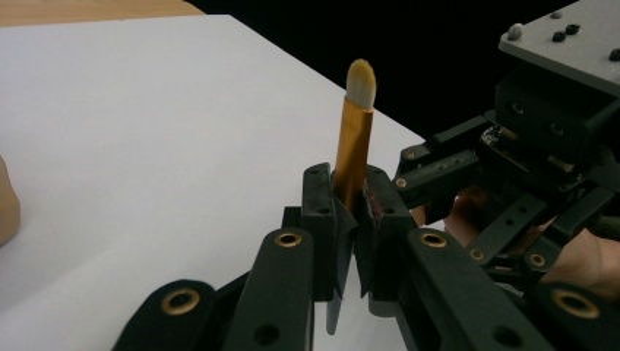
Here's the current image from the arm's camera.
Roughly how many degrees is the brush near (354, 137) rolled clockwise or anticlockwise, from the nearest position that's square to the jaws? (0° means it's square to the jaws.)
Clockwise by 5°.
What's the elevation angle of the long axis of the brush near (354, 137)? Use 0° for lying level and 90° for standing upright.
65°.
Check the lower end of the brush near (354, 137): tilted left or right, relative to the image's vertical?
Left.
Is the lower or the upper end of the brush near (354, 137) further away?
Lower.
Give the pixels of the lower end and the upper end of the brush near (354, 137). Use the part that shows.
(344, 210) and (365, 59)
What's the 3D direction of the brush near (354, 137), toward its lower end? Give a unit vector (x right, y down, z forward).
[-0.09, 0.92, 0.37]
